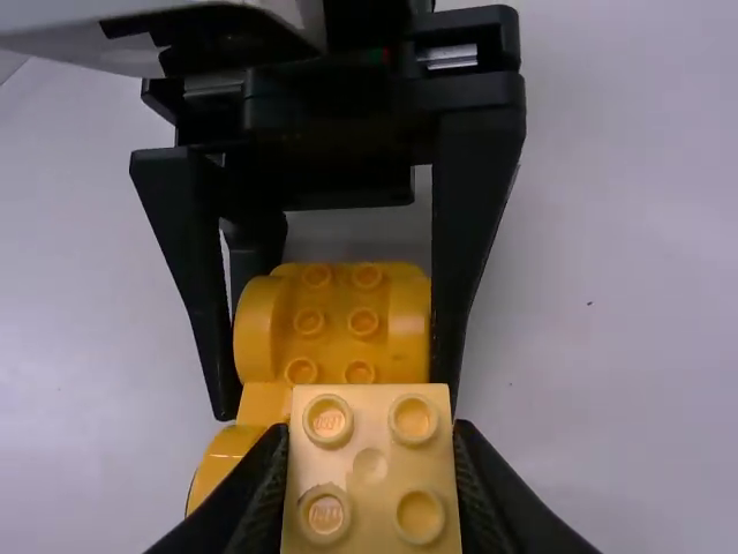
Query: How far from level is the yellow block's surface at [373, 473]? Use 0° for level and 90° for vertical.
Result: 6 degrees
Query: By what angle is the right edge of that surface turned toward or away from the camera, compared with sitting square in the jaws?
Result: 2 degrees toward
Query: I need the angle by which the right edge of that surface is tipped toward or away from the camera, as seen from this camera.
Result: 2 degrees toward
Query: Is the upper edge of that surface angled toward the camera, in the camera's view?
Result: no
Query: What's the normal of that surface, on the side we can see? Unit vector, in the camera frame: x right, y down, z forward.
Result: (-0.04, -0.54, -0.84)
